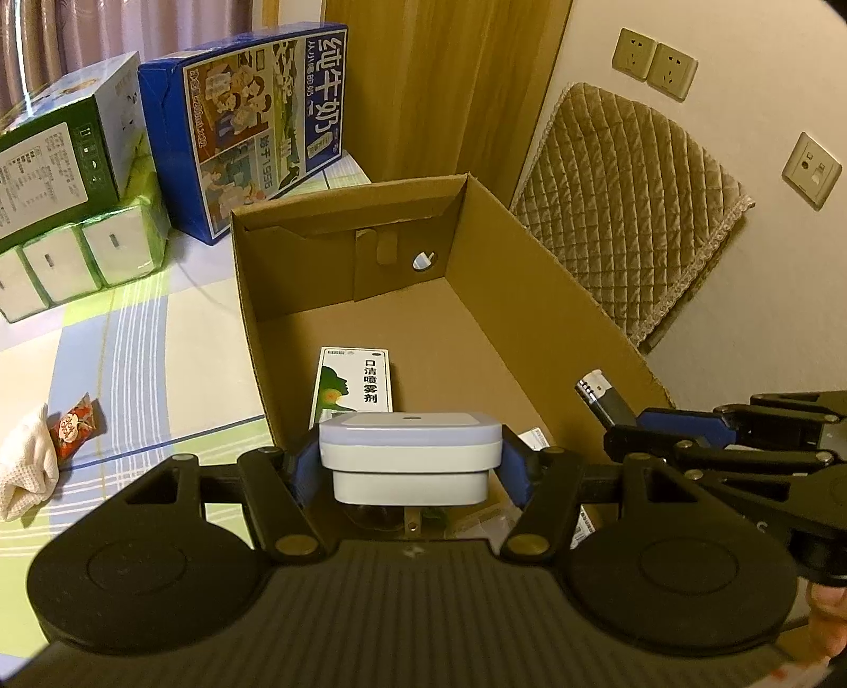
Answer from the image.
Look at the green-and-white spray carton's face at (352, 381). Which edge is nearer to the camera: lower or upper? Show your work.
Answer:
Normal (right, down, forward): (0.13, -0.82, -0.56)
Result: Lower
